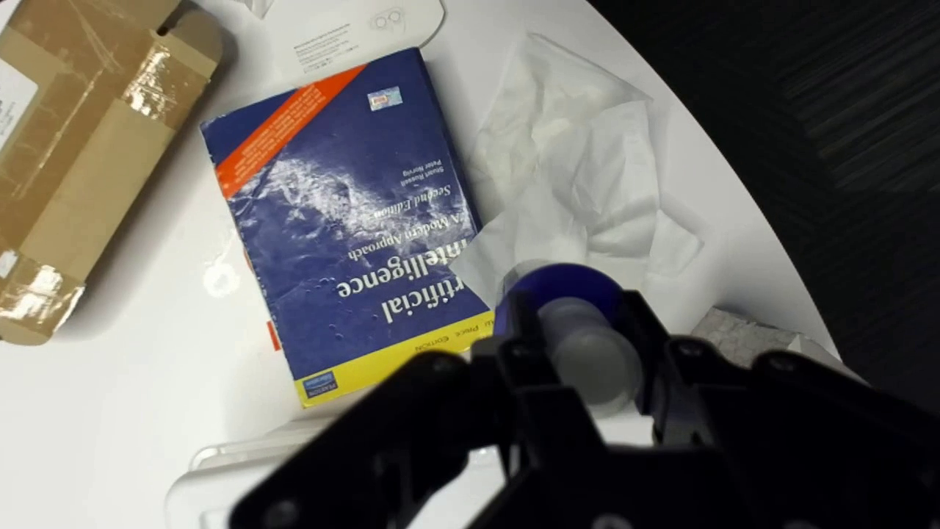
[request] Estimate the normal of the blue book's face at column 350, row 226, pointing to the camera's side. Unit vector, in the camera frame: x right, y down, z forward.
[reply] x=0.02, y=0.03, z=-1.00
